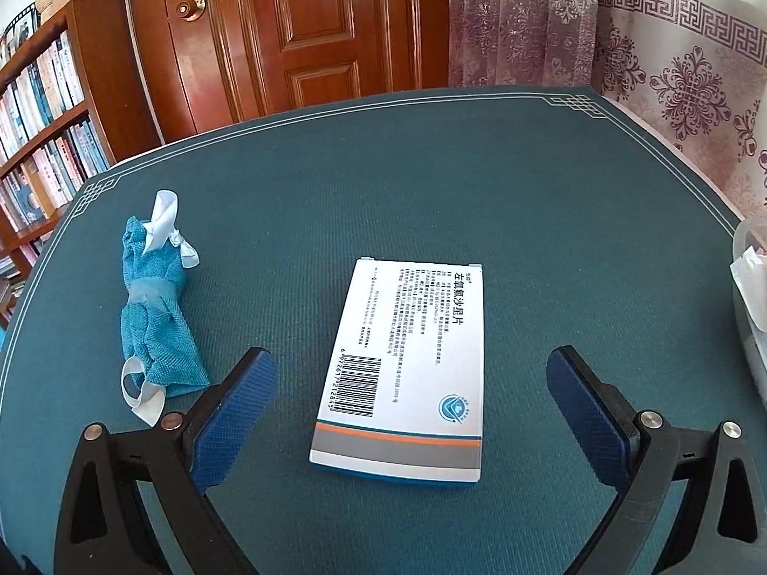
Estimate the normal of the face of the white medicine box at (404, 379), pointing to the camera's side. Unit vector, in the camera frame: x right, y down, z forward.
x=-0.09, y=-0.58, z=-0.81

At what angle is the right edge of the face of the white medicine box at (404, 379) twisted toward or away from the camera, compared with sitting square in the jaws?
2° toward

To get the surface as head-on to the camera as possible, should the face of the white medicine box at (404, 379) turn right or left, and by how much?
Turn it 3° right

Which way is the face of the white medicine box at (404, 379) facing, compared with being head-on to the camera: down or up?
Up

